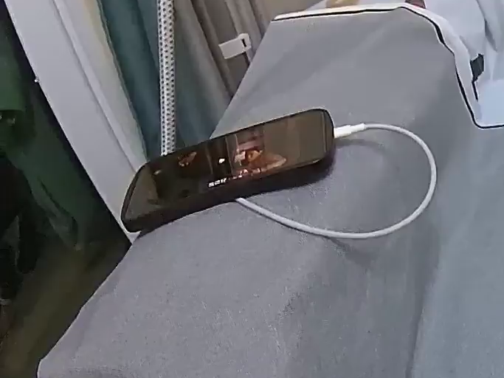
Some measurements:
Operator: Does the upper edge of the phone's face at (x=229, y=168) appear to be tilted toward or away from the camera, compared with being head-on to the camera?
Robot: Away
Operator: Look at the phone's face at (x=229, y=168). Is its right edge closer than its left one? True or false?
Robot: True
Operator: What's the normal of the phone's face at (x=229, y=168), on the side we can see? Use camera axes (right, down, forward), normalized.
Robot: (-0.33, -0.77, -0.54)
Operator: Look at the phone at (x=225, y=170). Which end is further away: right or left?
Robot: Left
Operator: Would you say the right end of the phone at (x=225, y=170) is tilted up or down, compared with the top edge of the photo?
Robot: Up
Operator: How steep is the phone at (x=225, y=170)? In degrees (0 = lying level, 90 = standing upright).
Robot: 7 degrees
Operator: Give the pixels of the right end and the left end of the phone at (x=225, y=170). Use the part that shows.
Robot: (x=335, y=136) and (x=119, y=210)
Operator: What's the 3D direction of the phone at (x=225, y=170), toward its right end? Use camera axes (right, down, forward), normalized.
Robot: (0.94, -0.26, -0.20)
